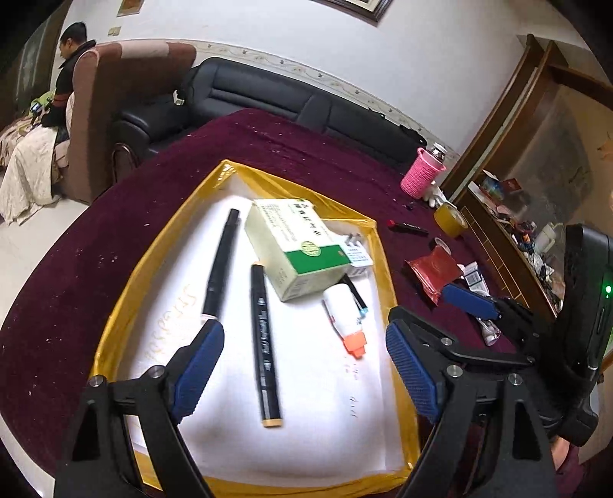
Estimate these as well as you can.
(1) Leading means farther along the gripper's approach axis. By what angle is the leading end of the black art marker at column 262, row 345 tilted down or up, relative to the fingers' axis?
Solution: Up by 37°
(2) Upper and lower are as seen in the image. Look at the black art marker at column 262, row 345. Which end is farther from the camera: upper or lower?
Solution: The upper end
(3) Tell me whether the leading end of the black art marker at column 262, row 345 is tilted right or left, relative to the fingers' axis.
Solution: Left
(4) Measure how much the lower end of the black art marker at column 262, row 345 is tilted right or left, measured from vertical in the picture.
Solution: Right by 6°
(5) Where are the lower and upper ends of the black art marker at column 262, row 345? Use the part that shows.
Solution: column 273, row 426 and column 256, row 263
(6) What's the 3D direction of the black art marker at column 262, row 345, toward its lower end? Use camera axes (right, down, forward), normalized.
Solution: [0.17, 0.76, -0.62]
